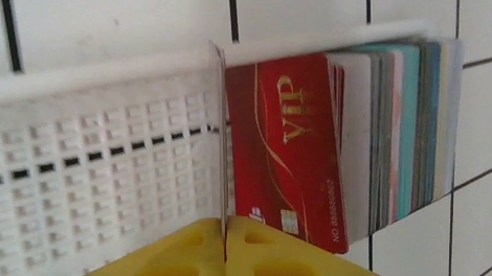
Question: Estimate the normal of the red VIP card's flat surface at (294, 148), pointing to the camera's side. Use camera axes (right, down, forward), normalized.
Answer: (-0.59, 0.25, -0.76)

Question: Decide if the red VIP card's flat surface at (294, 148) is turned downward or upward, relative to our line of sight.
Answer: Down.

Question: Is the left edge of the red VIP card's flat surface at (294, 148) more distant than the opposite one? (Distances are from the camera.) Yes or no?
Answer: Yes.

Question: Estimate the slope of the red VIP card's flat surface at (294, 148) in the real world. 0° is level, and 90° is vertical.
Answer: 72°.

